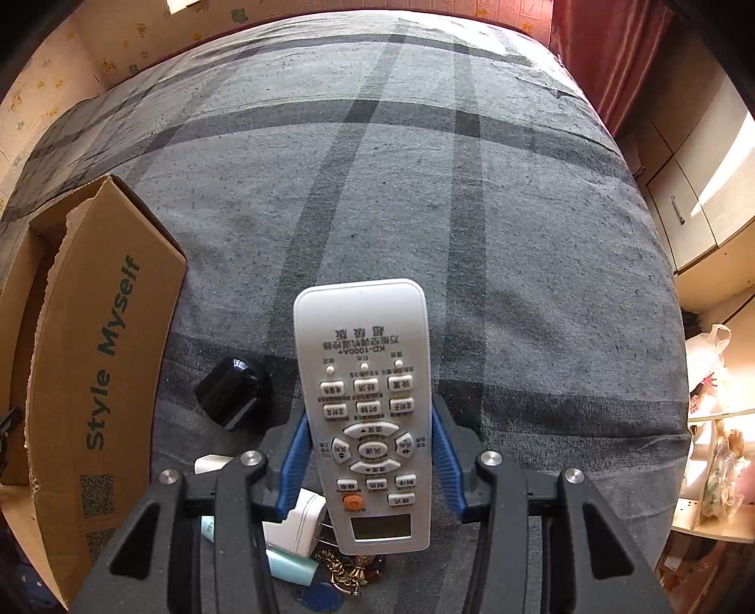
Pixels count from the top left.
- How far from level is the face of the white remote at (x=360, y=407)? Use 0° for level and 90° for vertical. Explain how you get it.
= Normal (right, down, forward): x=0.02, y=0.06, z=-1.00
Up: x=-0.03, y=-0.35, z=-0.94
Result: 24°
